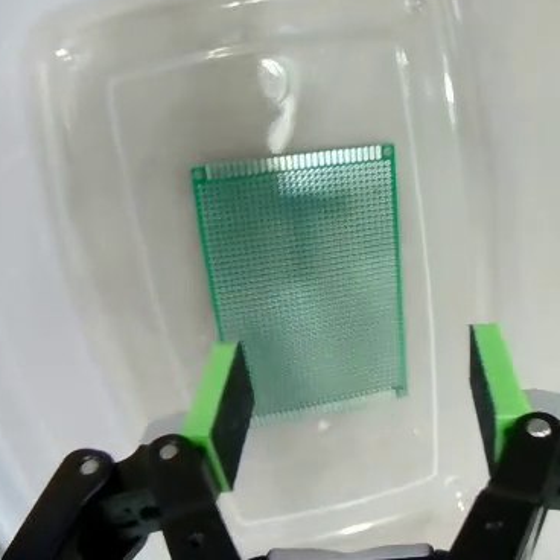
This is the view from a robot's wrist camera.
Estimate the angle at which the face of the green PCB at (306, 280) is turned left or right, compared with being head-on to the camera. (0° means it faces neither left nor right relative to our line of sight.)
11° right.

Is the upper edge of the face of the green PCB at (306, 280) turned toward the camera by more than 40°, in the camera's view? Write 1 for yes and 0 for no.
0

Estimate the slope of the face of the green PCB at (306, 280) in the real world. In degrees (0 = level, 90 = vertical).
1°.

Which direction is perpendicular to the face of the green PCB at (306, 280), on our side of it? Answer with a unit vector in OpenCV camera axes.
[0.13, 0.40, -0.91]

